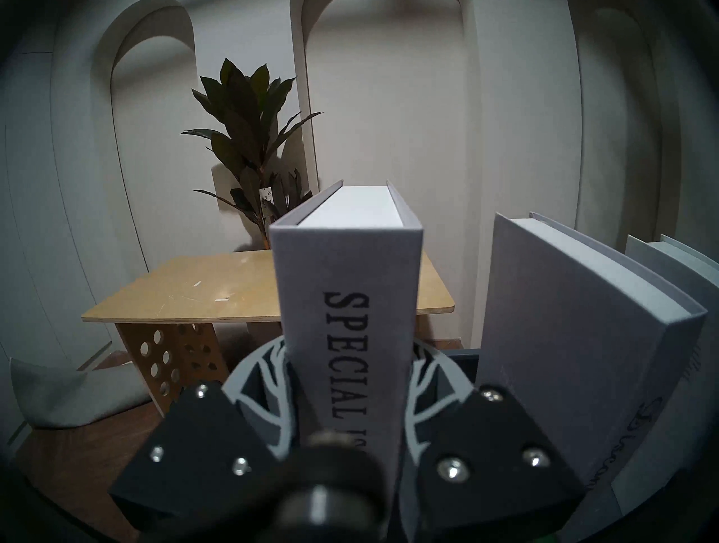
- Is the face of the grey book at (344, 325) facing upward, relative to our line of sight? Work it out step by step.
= Normal (right, down, forward): [-0.05, 0.38, -0.92]
Result: No
